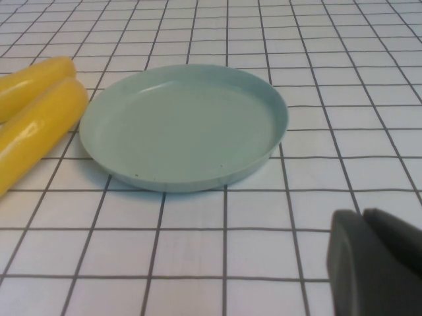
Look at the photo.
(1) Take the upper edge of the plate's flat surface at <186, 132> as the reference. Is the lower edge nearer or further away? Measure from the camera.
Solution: Nearer
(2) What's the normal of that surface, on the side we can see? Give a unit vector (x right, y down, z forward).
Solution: (-0.04, -0.75, -0.66)
